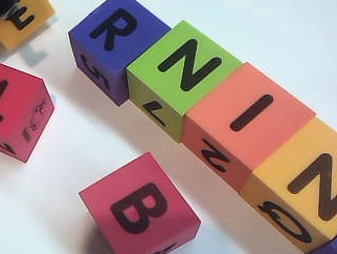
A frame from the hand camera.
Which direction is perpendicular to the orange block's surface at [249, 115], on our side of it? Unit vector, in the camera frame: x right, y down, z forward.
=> [0.03, -0.37, -0.93]
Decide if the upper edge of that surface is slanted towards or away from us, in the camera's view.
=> Away from us
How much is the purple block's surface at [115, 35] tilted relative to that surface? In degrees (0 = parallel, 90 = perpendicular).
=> 1°
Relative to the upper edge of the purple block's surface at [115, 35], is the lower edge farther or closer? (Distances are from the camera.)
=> Closer
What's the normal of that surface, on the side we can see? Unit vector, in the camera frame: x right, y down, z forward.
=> [0.02, -0.38, -0.92]
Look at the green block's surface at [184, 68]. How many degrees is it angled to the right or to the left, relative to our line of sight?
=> 3° to the right
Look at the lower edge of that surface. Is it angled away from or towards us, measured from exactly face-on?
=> Towards us
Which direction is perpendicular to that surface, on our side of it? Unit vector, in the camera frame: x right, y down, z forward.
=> [0.03, -0.38, -0.93]
